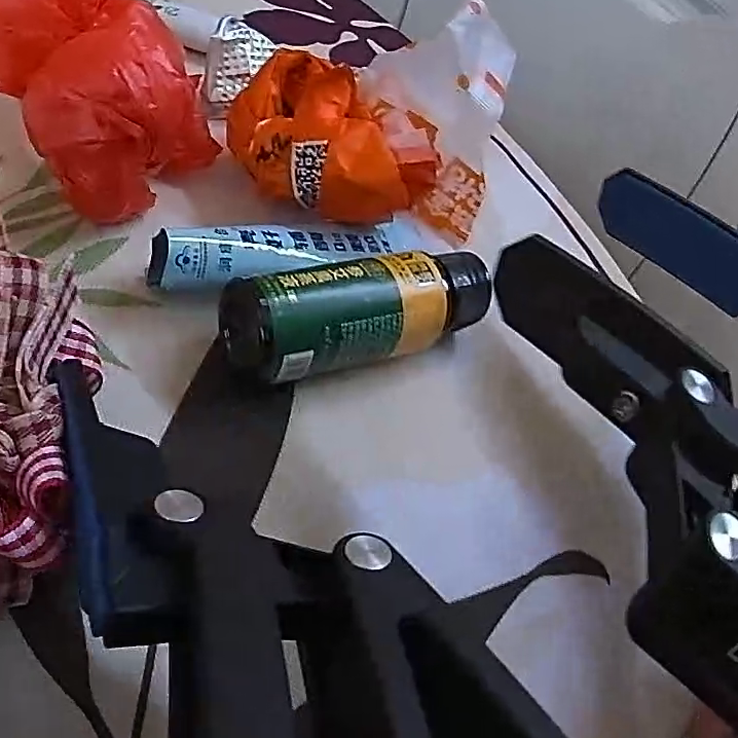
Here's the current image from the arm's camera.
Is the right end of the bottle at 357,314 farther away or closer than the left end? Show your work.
Ends: right 490,279; left 221,344
Axis, left to right (right, down, forward): x=0.81, y=-0.20, z=0.55
Result: Farther away

